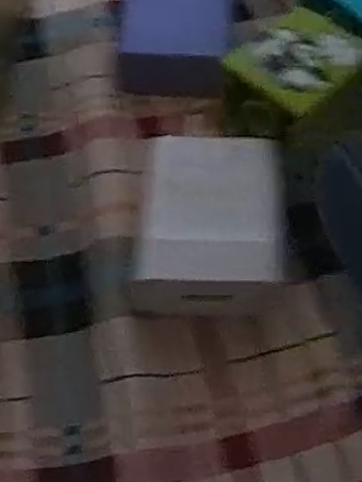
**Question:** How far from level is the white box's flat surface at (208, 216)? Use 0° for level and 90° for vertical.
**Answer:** 2°

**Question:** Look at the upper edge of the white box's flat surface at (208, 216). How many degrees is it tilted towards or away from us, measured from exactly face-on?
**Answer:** 33° away

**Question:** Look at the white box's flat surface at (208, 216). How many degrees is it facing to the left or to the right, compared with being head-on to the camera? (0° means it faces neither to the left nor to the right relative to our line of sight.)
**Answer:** 2° right

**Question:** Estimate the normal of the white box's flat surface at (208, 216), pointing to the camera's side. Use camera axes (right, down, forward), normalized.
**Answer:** x=0.00, y=-0.51, z=-0.86

